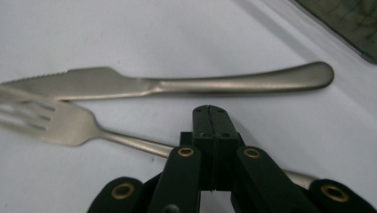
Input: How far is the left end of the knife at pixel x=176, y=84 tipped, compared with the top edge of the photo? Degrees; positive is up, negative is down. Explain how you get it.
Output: Ends: left x=4, y=87; right x=333, y=83
Result: -1
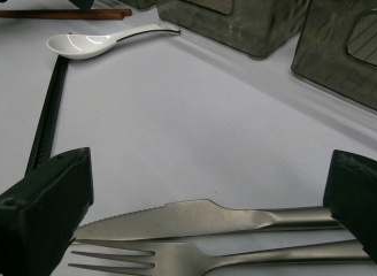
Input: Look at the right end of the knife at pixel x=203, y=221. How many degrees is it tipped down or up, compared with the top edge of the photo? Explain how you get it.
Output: Ends: right x=338, y=215; left x=75, y=226
Result: 2 degrees up
